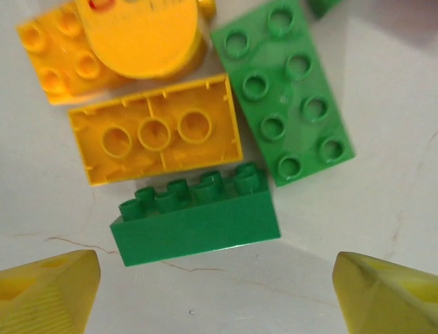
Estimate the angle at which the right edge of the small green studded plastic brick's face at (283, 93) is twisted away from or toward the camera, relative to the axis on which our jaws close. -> 7° toward
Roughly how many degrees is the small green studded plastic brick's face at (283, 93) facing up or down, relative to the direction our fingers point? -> 13° up
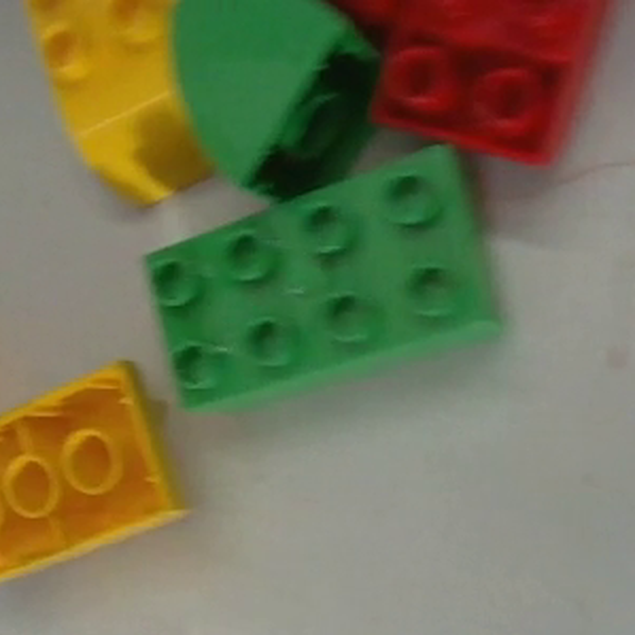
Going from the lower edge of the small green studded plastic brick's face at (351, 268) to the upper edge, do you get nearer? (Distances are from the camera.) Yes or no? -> No
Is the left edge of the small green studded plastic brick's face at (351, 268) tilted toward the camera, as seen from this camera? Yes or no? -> No
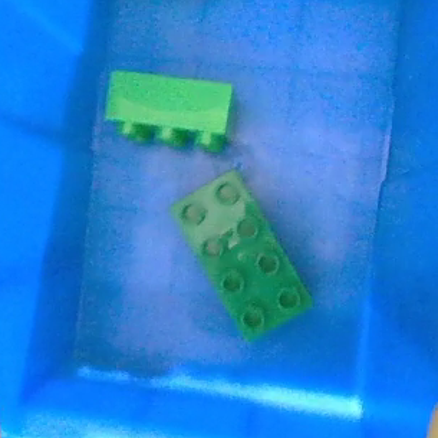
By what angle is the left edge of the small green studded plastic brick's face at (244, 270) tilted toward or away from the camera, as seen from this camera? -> 0°
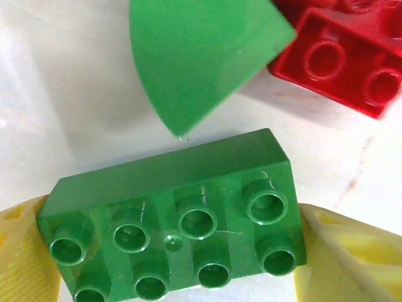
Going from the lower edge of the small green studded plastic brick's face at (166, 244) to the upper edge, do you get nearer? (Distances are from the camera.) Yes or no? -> Yes
